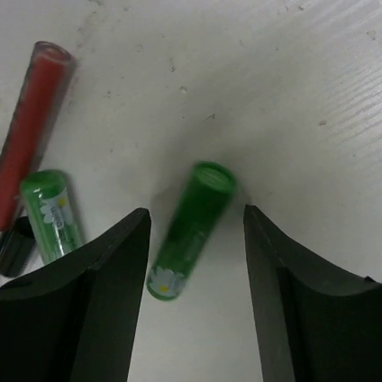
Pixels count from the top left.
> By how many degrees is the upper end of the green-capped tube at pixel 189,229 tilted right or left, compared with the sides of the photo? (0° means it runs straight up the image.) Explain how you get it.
Ends: upper 219,164; lower 157,298
Result: 25° right
